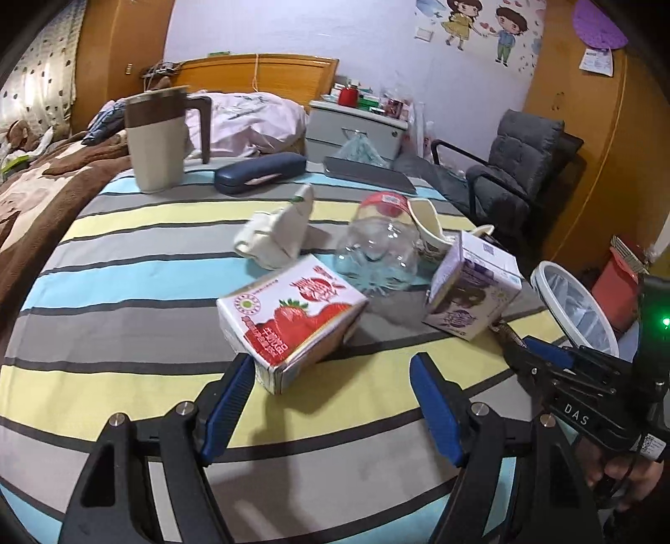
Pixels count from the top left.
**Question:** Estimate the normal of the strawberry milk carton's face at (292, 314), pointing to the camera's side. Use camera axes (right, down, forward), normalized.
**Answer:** (0.26, -0.69, -0.67)

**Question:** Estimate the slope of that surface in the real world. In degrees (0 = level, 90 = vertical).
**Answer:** 4°

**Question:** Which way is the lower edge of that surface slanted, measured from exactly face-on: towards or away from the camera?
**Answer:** towards the camera

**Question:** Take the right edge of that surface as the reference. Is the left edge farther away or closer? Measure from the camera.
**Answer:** closer

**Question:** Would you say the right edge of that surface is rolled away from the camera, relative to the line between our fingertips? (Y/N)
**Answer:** Y

